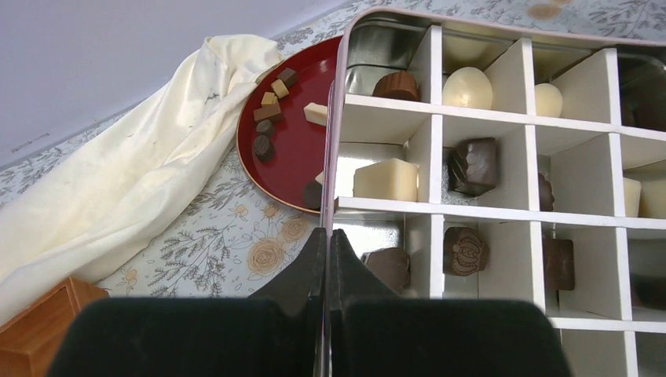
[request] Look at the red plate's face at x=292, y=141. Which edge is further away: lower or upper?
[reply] The upper edge.
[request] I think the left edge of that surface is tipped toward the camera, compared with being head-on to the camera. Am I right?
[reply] No.
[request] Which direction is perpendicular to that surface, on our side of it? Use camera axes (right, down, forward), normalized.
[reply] x=-0.21, y=-0.55, z=-0.81
